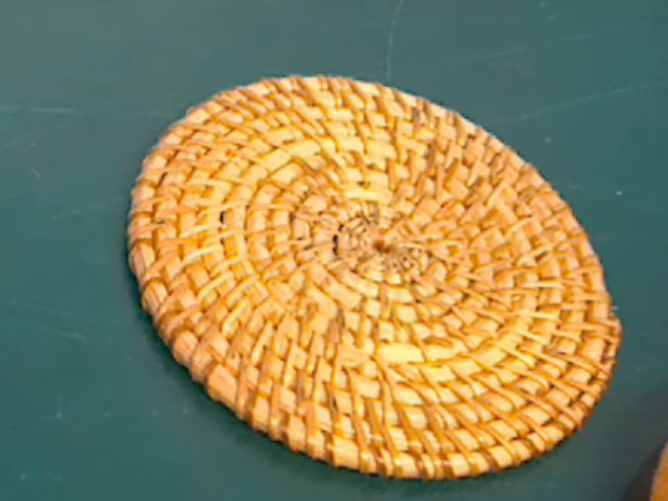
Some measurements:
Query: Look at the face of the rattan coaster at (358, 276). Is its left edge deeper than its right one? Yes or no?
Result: No
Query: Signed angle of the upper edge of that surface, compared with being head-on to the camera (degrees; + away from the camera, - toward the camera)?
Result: 40
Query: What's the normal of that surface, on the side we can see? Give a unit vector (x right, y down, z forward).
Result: x=0.26, y=-0.64, z=-0.72
